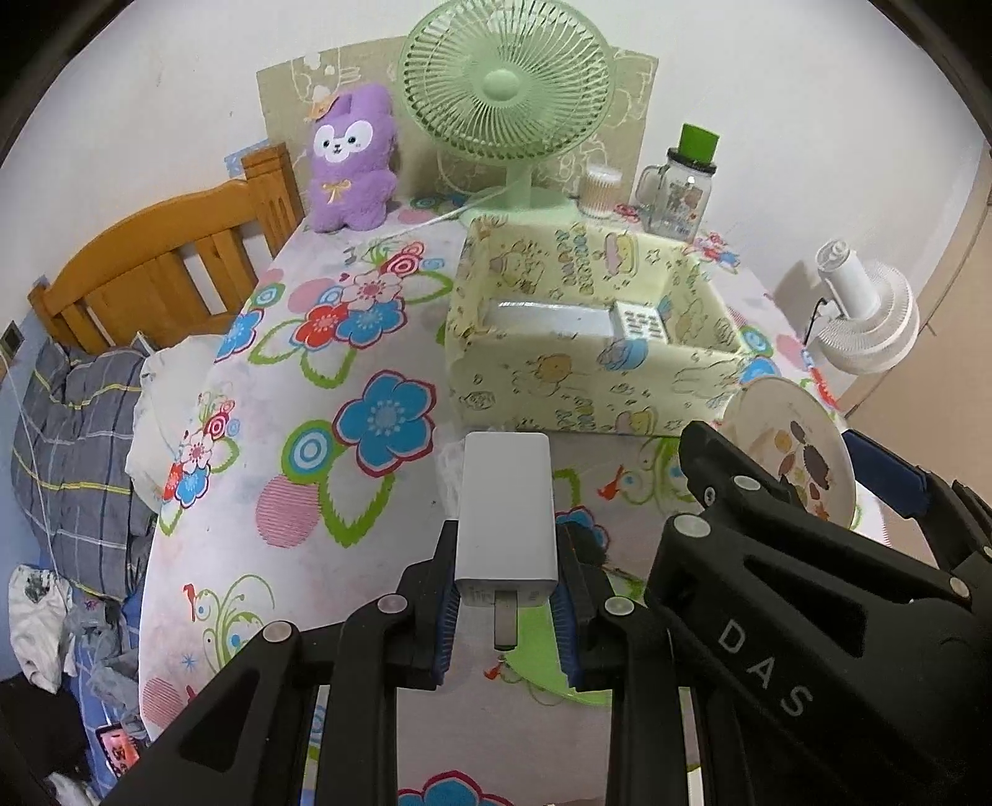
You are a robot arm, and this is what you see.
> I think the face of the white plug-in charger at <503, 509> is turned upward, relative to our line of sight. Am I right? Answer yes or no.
Yes.
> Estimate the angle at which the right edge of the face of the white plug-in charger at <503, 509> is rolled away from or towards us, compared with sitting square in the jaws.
1° towards us.
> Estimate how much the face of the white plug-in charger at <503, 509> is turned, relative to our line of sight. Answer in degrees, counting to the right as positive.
1
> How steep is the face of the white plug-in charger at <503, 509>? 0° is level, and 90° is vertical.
6°.
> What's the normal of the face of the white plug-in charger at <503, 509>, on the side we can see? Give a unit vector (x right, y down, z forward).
(0.00, -0.68, -0.73)
